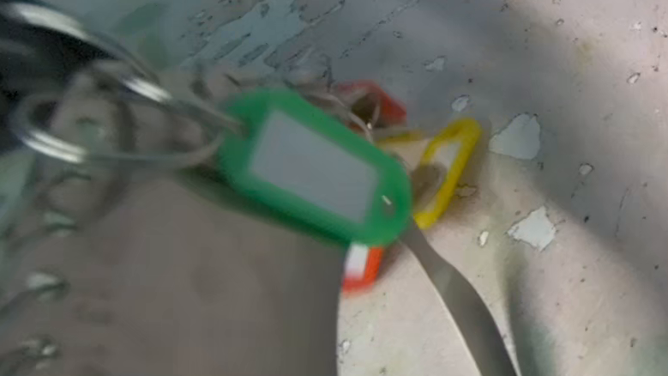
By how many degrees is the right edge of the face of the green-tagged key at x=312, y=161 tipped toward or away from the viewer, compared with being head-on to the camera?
Away by 36°
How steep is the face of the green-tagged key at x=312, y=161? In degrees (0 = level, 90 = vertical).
79°
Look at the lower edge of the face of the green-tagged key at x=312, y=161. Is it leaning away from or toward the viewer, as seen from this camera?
Toward
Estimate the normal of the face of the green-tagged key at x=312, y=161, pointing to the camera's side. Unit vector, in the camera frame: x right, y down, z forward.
[0.58, -0.23, -0.78]
